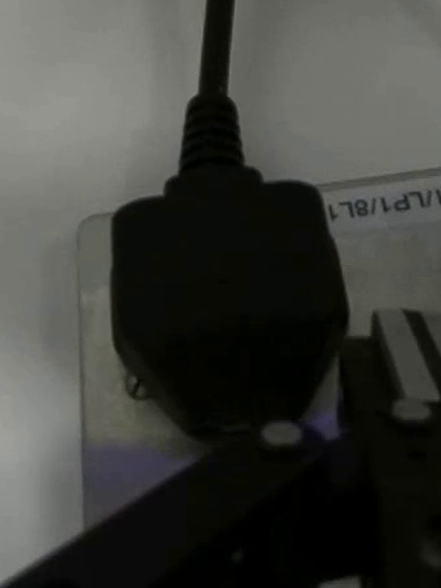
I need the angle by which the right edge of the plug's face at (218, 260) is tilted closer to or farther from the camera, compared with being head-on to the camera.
5° closer to the camera.
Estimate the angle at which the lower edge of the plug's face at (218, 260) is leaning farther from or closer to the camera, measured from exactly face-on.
32° closer to the camera.
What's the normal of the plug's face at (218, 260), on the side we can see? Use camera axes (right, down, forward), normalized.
[-0.08, -0.50, -0.86]
